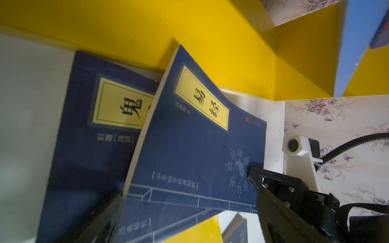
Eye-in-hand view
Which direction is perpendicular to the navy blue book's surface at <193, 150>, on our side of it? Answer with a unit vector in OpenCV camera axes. x=0.70, y=-0.03, z=-0.71
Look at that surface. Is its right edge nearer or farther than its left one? farther
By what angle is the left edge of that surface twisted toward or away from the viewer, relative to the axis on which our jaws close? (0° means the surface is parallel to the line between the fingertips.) 43 degrees toward the viewer
